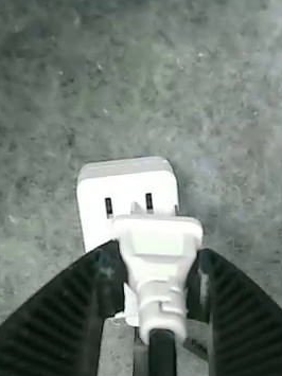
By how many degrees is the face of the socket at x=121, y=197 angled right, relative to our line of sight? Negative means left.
-4
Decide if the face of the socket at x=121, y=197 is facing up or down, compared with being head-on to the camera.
down
